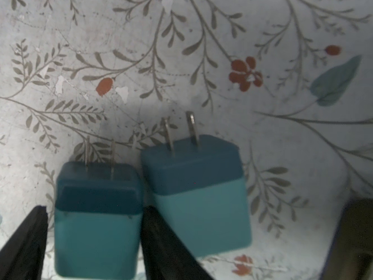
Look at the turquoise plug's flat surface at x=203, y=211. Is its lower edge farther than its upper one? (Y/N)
Y
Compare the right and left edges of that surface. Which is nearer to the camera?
The left edge
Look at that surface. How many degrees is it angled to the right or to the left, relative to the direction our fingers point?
To the right by 2 degrees
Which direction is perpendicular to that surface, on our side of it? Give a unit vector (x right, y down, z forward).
(0.44, 0.23, -0.87)
